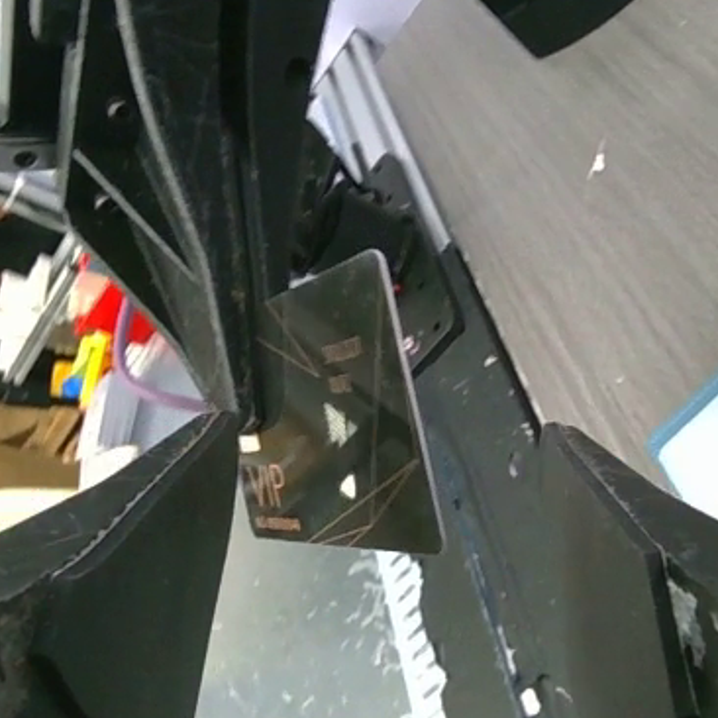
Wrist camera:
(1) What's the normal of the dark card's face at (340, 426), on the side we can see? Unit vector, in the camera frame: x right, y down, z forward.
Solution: [-0.70, 0.04, -0.71]
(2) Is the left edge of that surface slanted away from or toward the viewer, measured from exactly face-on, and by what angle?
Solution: away by 46 degrees
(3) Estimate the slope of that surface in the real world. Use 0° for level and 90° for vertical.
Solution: 25 degrees
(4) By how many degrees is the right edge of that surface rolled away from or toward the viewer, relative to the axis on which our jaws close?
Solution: toward by 42 degrees
